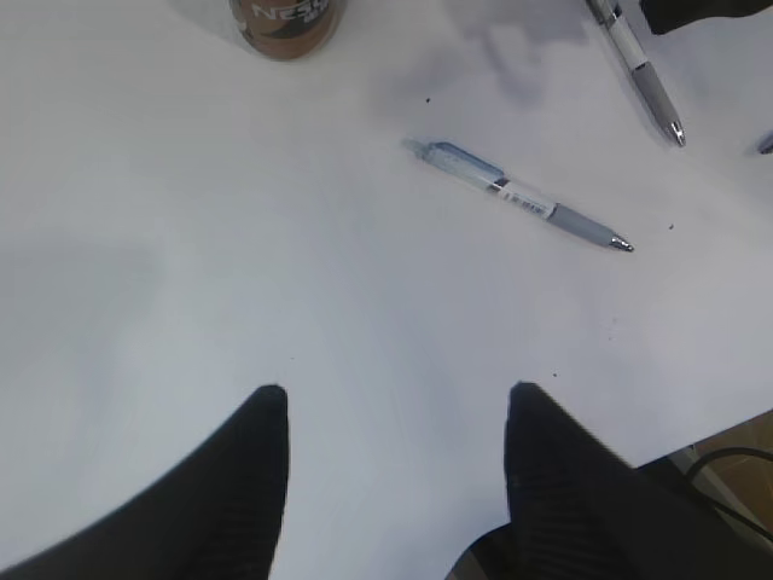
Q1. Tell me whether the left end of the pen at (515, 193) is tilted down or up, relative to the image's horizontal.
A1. Up

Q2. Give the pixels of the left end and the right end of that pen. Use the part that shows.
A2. (406, 136) and (632, 253)

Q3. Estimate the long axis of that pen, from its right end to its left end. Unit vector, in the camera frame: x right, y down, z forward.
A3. [-0.89, -0.45, -0.05]

